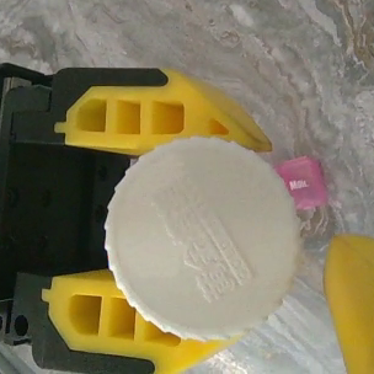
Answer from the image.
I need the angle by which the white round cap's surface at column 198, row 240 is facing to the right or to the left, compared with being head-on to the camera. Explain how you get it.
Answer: Normal (right, down, forward): (-0.09, -0.03, -1.00)
Result: 4 deg left.
